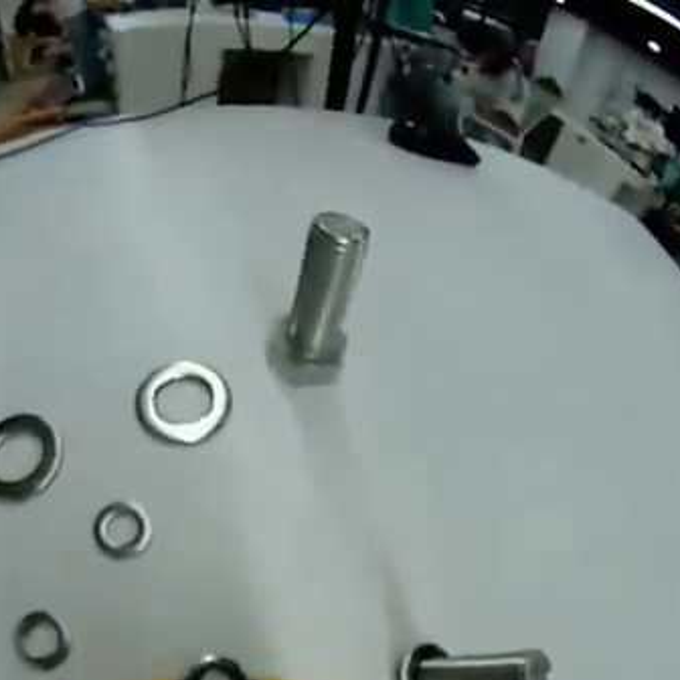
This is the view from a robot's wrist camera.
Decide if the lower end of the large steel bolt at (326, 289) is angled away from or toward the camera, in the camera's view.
away
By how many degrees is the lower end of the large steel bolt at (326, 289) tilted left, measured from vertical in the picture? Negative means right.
11
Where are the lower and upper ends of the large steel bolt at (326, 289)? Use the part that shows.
(310, 366) and (340, 213)
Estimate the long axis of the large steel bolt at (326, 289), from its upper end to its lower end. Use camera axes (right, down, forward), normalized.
x=-0.21, y=0.70, z=0.69
